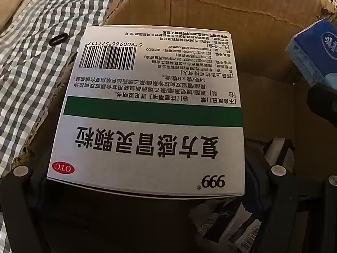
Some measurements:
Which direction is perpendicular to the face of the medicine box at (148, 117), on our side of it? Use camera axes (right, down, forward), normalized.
(0.05, -0.29, -0.96)

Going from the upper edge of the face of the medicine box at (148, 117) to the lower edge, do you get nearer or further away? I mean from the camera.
Nearer.

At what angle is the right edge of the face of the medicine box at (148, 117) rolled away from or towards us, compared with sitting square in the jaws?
Towards us by 3 deg.

